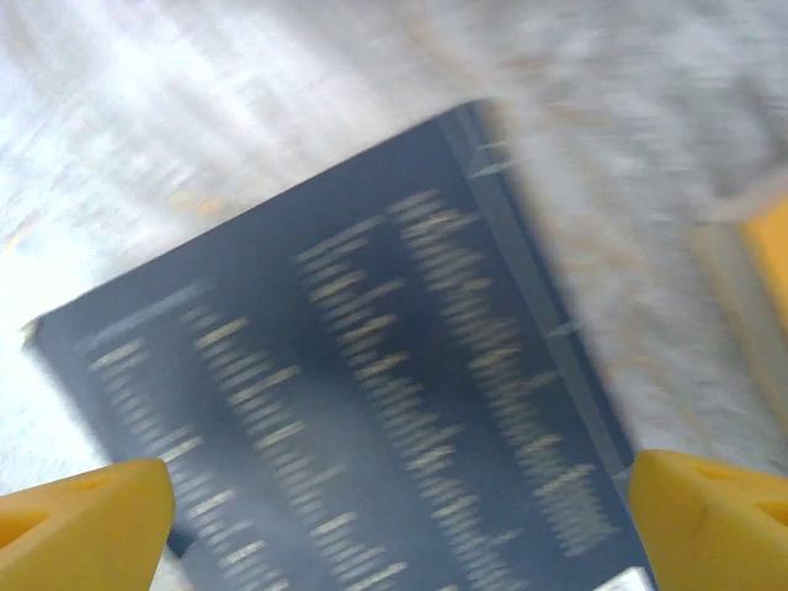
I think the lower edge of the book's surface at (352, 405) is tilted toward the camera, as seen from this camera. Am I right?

no

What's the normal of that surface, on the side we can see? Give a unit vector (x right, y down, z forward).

[0.04, 0.14, -0.99]

